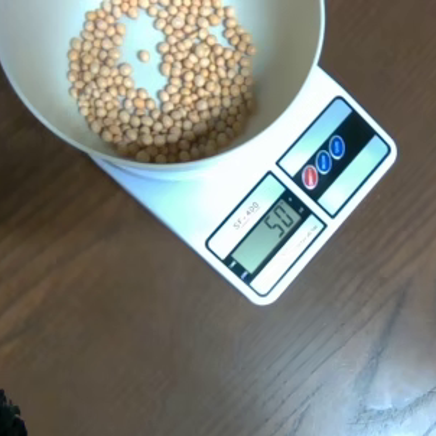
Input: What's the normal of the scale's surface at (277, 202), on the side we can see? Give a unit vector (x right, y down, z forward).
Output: [0.11, -0.10, -0.99]
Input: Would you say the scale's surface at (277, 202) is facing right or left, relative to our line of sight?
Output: Right
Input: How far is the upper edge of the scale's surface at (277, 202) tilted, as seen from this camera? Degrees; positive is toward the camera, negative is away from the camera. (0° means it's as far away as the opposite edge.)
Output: -7
